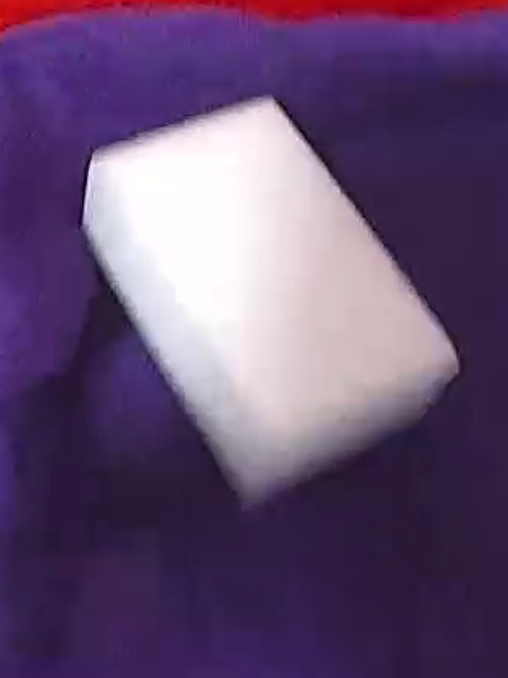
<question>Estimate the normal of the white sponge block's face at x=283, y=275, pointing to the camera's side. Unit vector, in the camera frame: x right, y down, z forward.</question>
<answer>x=0.19, y=-0.48, z=-0.86</answer>
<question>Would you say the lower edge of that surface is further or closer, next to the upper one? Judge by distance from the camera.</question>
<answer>closer</answer>
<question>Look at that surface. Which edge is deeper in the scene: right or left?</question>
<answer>the right edge</answer>
